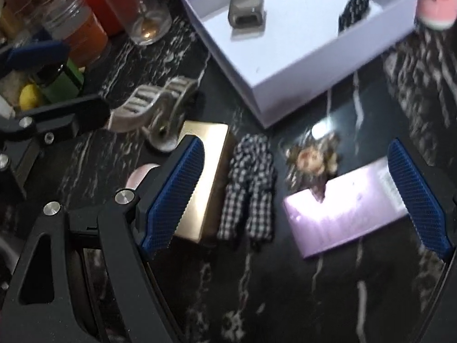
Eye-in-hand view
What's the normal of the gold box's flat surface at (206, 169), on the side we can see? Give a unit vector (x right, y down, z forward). (-0.27, -0.36, -0.89)
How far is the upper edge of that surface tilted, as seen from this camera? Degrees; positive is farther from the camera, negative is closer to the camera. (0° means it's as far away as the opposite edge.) 23
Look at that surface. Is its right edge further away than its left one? No
